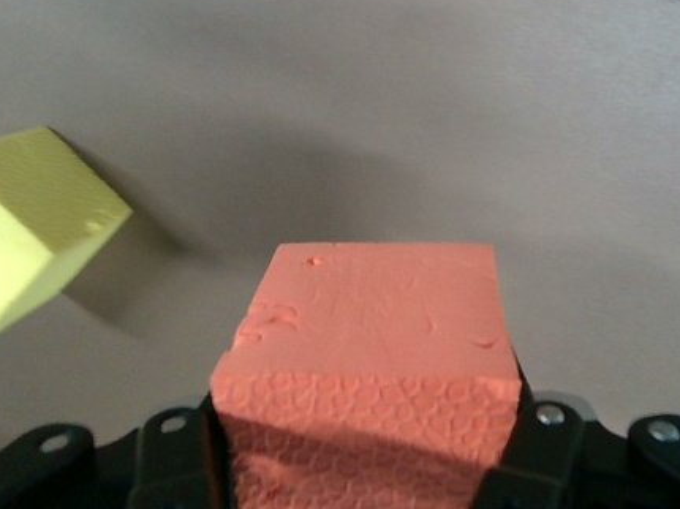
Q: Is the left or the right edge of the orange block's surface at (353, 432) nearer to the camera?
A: The right edge.
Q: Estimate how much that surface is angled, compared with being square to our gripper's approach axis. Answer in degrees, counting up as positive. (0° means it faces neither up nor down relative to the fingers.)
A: -5
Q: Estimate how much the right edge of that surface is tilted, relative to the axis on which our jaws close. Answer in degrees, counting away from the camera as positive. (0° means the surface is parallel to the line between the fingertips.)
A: -3
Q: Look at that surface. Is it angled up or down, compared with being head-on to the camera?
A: Down.
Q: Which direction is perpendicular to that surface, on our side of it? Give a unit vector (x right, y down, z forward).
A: (-0.16, 0.38, -0.91)
